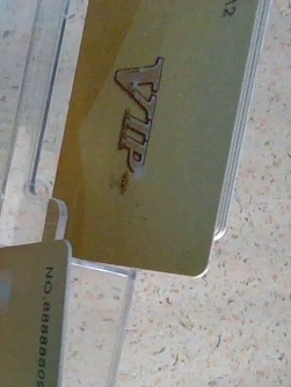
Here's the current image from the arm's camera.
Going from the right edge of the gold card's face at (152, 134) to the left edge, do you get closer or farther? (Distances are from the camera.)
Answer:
farther
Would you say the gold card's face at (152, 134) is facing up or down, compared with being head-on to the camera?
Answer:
up
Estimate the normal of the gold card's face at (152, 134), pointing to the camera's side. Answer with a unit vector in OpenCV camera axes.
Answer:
(-0.59, -0.23, -0.78)
